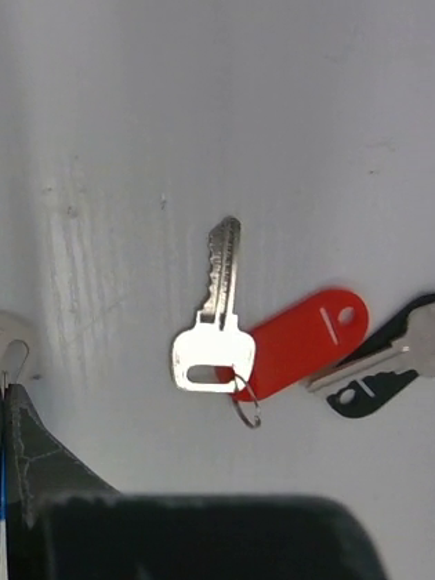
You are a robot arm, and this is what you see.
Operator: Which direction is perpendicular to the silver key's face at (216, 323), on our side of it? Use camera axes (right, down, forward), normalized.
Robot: (0.29, 0.16, -0.94)
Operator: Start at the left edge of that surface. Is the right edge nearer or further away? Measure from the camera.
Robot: further away
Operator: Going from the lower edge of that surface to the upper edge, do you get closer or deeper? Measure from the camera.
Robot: closer
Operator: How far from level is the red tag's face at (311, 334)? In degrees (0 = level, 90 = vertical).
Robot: 7 degrees
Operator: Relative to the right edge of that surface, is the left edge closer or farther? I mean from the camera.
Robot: closer
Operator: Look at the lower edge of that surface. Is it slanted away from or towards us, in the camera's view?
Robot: away from us
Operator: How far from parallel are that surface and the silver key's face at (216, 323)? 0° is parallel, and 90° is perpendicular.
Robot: 6 degrees
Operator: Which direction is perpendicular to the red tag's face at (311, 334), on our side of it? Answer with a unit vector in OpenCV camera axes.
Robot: (0.37, 0.12, -0.92)
